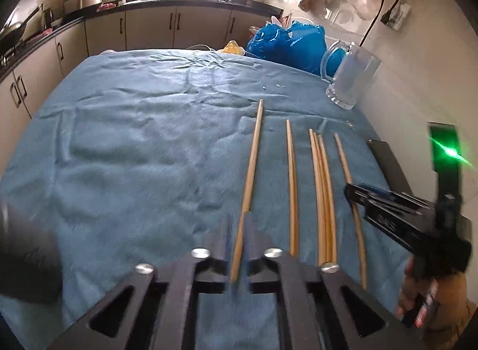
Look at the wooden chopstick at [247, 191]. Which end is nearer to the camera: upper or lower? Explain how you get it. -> Ends: upper [261, 98]; lower [231, 282]
Axis, lower to upper (right, down, forward): [0.17, -0.81, 0.56]
Result: The lower end
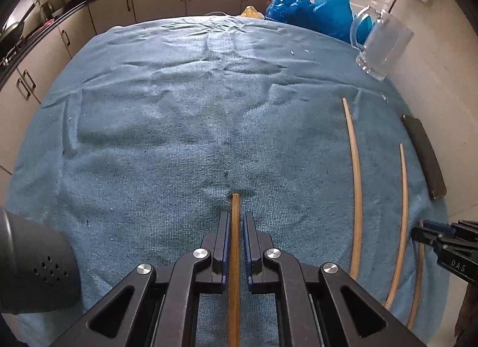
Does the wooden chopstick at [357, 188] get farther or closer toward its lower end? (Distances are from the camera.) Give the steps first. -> Ends: lower [352, 280]; upper [343, 97]
Axis, upper to lower (right, down, forward): [-0.21, 0.89, -0.41]
Result: Closer
